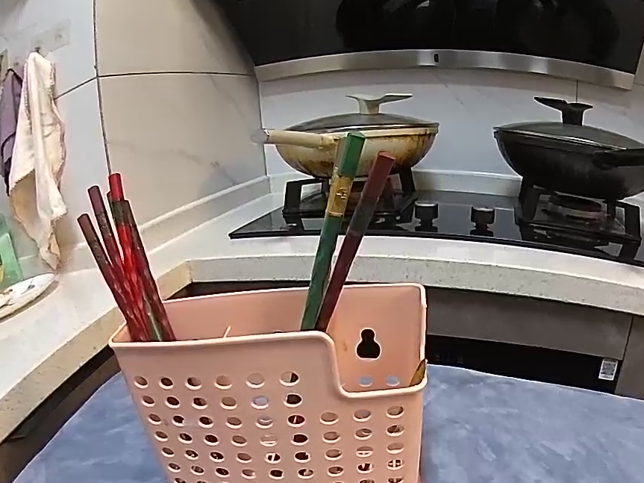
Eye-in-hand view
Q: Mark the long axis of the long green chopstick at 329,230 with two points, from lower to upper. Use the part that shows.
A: 307,331 and 356,132
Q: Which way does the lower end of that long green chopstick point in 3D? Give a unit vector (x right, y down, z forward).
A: [-0.20, 0.92, 0.33]
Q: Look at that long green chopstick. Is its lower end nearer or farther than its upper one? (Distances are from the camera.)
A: farther
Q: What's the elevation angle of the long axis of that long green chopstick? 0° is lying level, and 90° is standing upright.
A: 73 degrees
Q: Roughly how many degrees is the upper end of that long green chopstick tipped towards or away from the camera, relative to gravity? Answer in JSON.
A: {"direction": "towards", "degrees": 5}
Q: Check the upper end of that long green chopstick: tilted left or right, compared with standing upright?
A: right
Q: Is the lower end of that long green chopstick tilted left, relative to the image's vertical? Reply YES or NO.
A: YES
